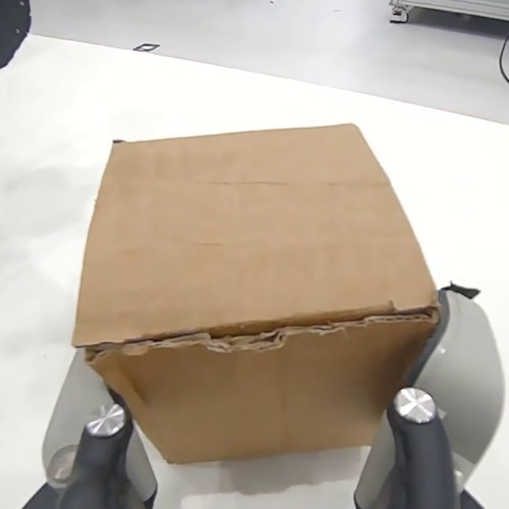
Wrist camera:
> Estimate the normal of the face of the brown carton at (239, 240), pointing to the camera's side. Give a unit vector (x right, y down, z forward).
[-0.06, -0.69, -0.72]
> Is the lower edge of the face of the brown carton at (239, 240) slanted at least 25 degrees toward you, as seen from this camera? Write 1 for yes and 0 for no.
1
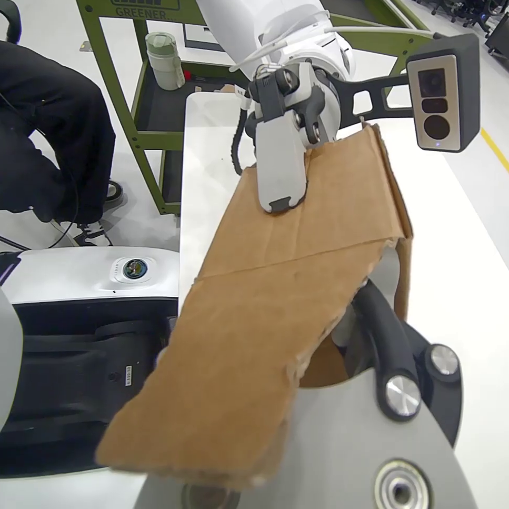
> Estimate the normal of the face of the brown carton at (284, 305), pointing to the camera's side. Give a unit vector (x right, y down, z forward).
[-0.52, -0.62, -0.59]
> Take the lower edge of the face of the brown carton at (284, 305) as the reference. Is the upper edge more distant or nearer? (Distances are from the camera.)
More distant.
